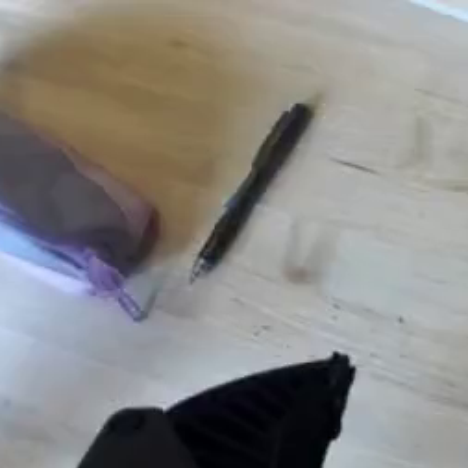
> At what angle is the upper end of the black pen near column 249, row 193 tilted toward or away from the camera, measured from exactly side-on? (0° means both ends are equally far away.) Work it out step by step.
Ends: upper column 304, row 104; lower column 193, row 283
Axis, lower to upper (right, down, forward): [0.51, -0.86, 0.04]
Result: 6° away
